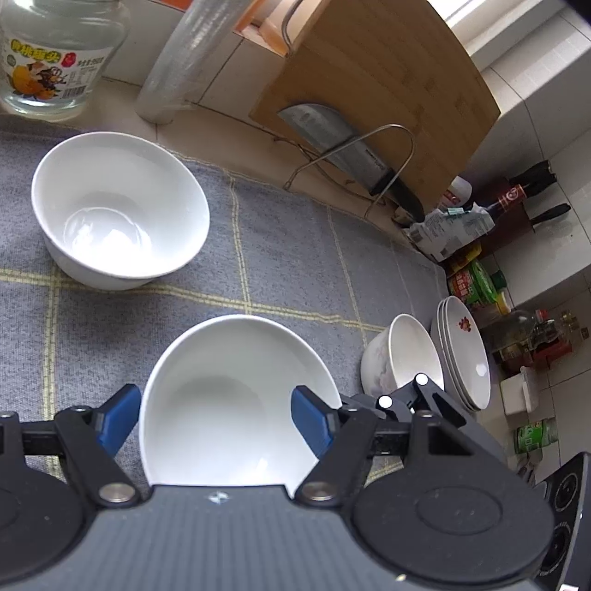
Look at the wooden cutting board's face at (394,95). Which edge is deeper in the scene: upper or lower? lower
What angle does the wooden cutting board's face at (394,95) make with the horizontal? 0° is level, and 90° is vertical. 72°
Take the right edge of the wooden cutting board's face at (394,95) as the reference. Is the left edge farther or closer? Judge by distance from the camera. closer
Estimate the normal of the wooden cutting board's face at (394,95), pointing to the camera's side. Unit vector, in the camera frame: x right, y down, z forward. [0.40, 0.72, -0.57]
